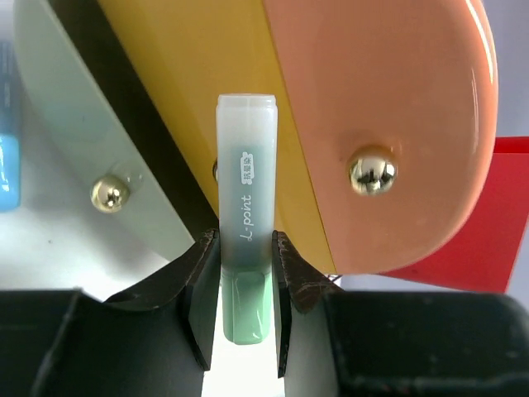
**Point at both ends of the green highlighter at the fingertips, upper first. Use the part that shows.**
x=246, y=94 and x=244, y=344

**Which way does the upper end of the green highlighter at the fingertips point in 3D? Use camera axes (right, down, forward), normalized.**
[0.03, -0.92, -0.40]

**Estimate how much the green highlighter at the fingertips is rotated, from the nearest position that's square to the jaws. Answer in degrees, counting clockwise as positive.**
2

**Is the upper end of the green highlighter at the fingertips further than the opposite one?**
no

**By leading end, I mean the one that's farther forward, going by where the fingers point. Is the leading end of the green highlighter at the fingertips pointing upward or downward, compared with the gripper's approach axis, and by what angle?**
64° up

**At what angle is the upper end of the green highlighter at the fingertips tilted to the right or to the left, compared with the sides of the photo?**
1° right

